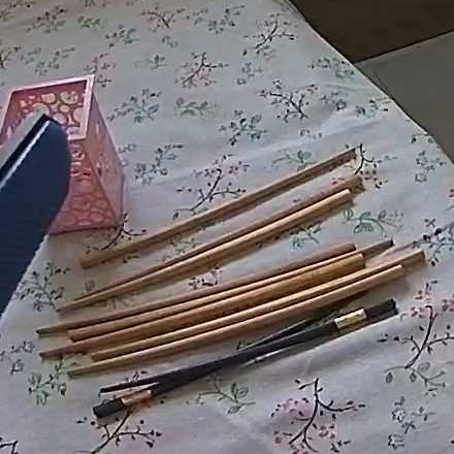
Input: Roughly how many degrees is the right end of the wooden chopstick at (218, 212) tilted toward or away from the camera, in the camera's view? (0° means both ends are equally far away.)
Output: away by 5°
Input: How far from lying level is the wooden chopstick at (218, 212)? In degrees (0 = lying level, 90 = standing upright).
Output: 0°
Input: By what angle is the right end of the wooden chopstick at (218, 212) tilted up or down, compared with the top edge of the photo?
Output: up by 22°
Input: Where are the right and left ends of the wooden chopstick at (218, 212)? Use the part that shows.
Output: (355, 152) and (80, 265)
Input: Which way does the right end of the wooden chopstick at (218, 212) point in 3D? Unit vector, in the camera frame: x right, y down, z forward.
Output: (0.91, -0.41, 0.09)
